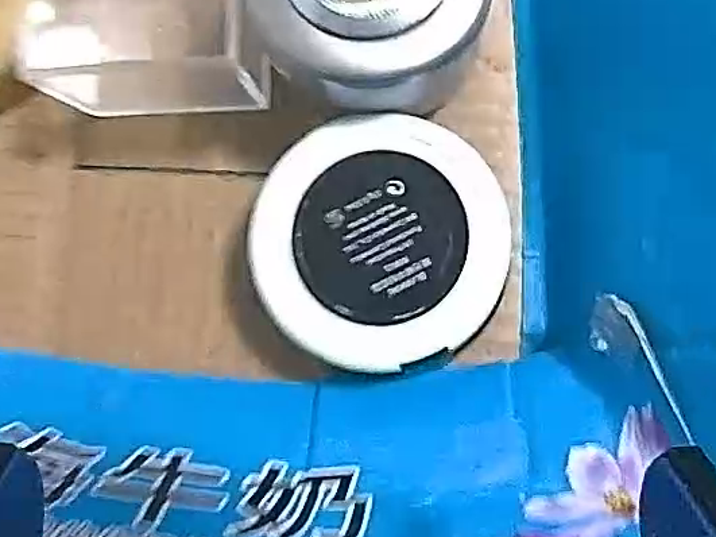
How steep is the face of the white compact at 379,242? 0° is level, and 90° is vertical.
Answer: 2 deg
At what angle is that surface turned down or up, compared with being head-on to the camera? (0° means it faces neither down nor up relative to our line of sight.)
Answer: Up by 3 deg
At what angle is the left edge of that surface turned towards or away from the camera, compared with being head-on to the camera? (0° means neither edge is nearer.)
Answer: Away by 1 deg
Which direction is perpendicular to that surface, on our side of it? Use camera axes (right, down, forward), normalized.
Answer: (-0.05, -0.03, -1.00)
